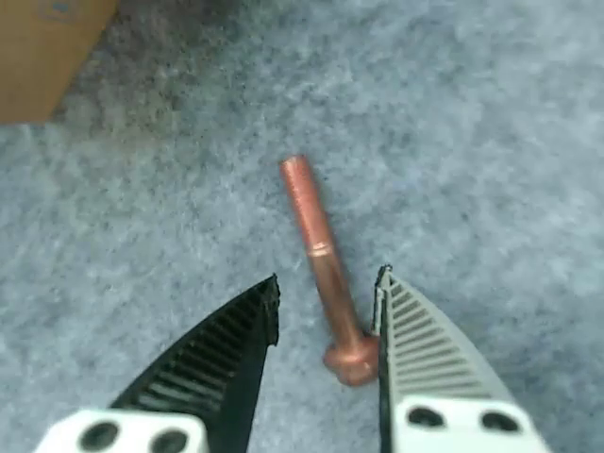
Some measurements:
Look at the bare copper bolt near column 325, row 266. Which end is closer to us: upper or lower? upper
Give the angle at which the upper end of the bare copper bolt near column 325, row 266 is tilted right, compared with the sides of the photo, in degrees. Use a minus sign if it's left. -18
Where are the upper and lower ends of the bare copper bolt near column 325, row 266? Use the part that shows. column 290, row 157 and column 363, row 384
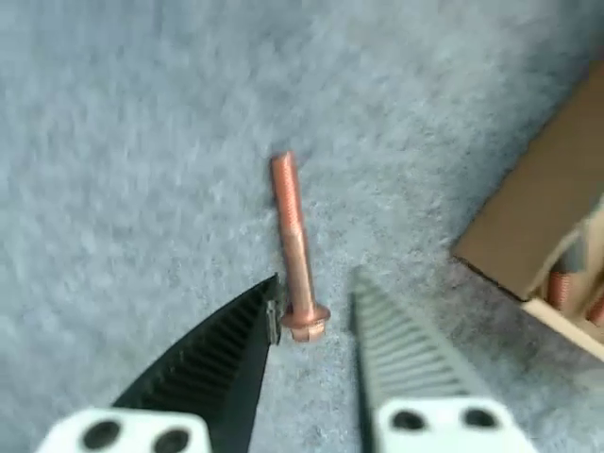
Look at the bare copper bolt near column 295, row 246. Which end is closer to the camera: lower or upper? upper
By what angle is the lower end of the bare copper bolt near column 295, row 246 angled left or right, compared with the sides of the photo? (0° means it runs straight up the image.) 8 deg right
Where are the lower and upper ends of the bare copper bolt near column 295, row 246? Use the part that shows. column 308, row 341 and column 281, row 152
